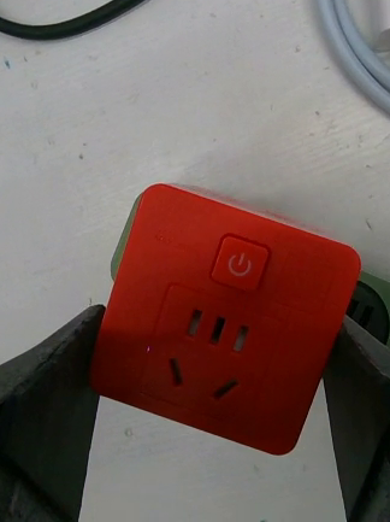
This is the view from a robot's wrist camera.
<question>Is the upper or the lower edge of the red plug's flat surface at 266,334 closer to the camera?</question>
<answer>Upper</answer>
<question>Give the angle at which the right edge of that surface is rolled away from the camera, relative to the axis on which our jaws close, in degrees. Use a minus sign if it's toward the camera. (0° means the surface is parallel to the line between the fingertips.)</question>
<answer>-3</answer>
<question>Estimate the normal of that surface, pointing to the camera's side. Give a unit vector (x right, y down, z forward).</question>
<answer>[-0.14, 0.09, -0.99]</answer>
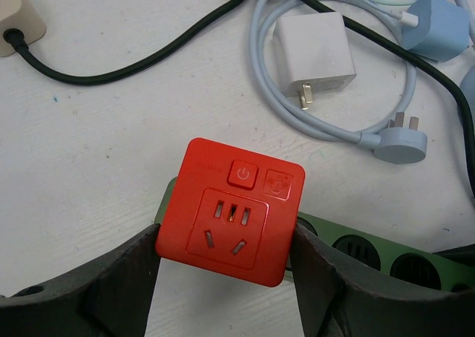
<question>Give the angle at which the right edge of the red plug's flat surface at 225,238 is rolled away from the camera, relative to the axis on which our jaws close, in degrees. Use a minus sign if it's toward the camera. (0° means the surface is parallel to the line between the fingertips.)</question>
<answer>2</answer>
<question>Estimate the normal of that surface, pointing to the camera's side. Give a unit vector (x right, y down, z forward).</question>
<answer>[0.03, -0.28, -0.96]</answer>
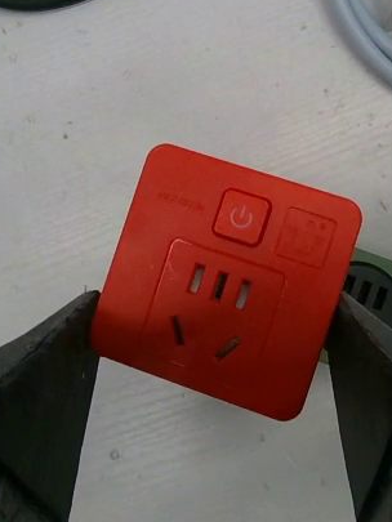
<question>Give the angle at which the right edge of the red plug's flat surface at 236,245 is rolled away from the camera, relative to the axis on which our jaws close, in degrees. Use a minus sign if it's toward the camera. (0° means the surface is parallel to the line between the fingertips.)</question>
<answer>-4</answer>
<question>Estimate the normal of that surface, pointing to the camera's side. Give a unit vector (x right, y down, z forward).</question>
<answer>[-0.15, 0.01, -0.99]</answer>
